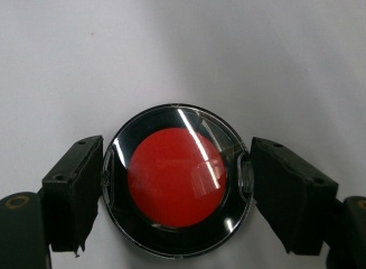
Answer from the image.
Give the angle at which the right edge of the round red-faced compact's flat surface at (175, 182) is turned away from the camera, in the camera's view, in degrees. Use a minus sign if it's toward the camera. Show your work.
Normal (right, down, forward): (0.10, -0.16, -0.98)
Result: 4
